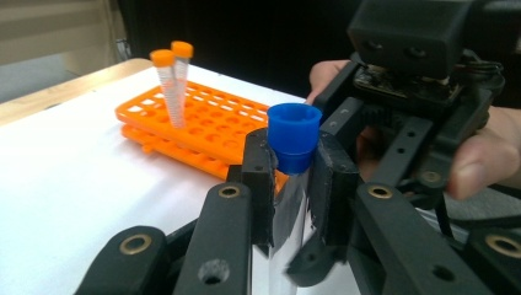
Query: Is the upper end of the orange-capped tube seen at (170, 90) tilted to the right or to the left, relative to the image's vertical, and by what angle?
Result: 14 degrees to the left.
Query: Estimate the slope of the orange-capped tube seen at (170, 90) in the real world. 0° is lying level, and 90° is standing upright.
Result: 82 degrees.
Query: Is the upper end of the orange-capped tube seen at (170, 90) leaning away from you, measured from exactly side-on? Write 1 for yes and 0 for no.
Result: 0
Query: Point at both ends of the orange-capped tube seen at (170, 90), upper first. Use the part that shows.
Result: (159, 50) and (179, 127)
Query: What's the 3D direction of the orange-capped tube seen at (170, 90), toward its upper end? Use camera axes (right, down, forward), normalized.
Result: (-0.02, -0.77, -0.64)
